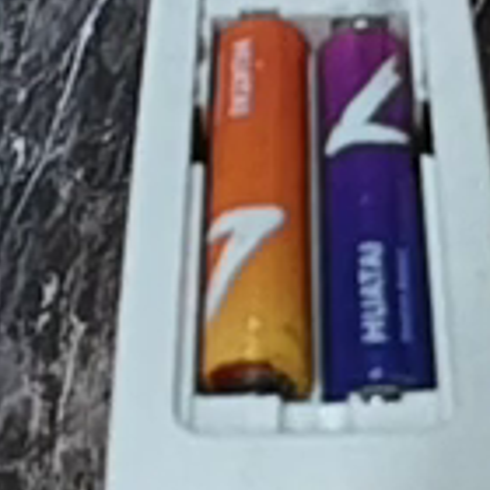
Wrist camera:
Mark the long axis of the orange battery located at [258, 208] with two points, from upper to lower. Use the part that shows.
[259, 19] and [258, 397]
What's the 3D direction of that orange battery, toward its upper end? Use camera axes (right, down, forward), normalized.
x=0.01, y=-0.82, z=0.58
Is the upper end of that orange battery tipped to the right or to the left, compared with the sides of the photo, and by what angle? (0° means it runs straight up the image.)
0°
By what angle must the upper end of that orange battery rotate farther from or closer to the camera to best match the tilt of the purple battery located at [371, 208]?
0°
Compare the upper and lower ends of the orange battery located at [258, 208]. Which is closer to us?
Lower
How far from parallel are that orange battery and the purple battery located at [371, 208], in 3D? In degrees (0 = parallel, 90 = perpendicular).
1°
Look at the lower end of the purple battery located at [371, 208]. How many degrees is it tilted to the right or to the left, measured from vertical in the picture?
Right by 3°
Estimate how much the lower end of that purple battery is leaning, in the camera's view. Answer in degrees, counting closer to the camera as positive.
38
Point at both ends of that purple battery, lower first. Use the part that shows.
[381, 394] and [360, 22]
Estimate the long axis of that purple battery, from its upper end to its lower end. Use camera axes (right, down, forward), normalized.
x=-0.02, y=0.82, z=-0.57
